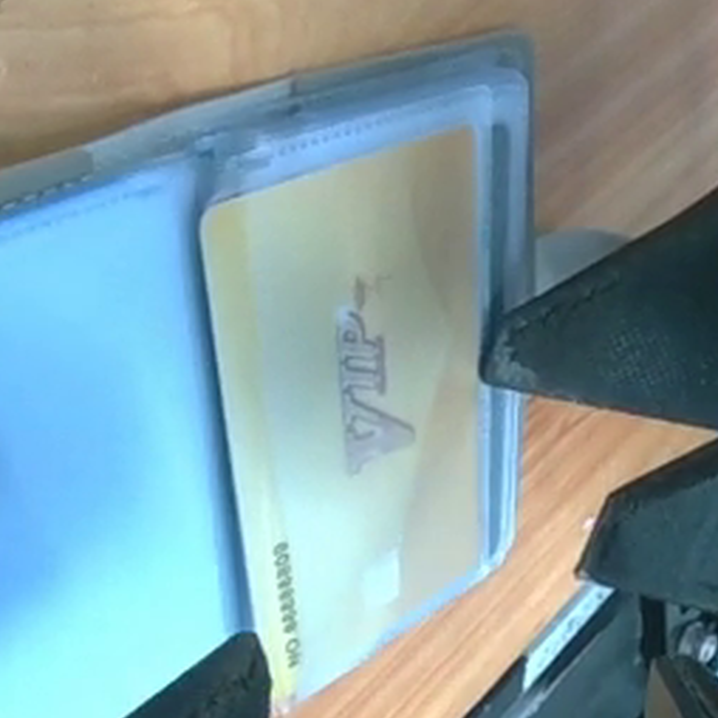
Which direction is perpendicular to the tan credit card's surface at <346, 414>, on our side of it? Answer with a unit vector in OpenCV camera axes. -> (0.64, 0.30, -0.71)
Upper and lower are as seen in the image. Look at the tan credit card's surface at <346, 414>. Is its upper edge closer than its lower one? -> yes
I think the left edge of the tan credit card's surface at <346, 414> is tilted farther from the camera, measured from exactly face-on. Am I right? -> no
